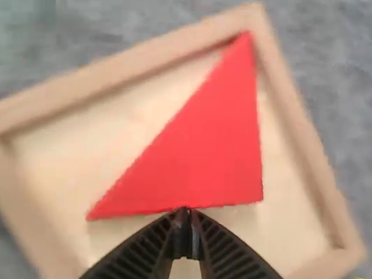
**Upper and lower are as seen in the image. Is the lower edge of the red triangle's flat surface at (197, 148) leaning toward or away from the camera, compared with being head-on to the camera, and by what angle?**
4° toward

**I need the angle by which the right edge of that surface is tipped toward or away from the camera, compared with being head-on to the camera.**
13° away

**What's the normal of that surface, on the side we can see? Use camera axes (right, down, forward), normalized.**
x=0.19, y=-0.09, z=-0.98

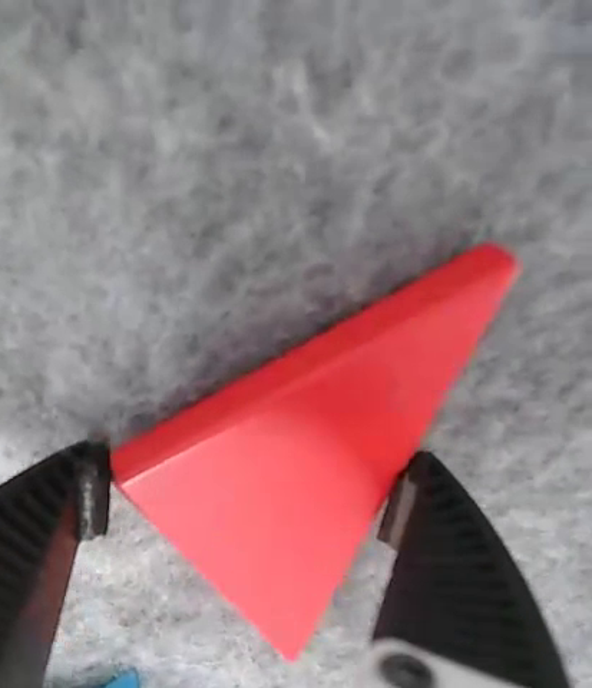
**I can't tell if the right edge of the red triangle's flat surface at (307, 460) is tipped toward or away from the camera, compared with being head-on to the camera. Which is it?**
Away

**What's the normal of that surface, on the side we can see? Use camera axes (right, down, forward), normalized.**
x=0.32, y=0.55, z=-0.78

